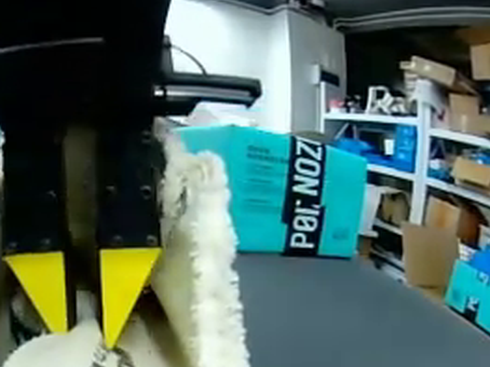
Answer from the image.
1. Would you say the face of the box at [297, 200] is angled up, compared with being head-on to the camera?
no
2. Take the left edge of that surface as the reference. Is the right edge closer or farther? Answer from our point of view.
farther
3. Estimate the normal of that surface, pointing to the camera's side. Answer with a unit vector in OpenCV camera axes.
(0.52, 0.10, -0.85)
